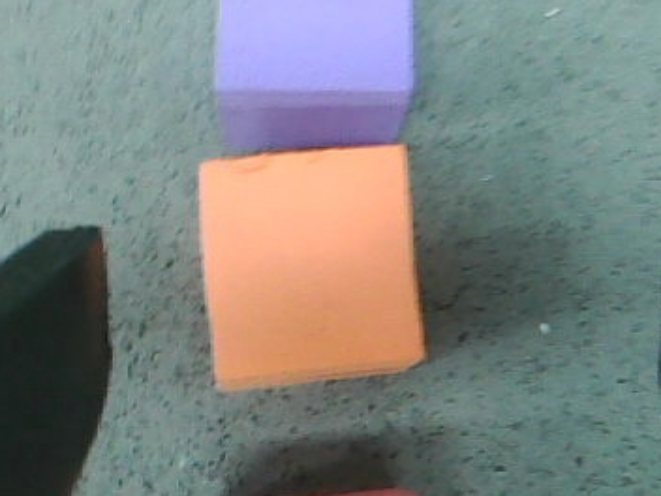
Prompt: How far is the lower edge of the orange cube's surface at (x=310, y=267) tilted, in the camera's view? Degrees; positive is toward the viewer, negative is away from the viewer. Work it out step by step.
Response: Normal (right, down, forward): (0.02, -0.18, -0.98)
Result: 9

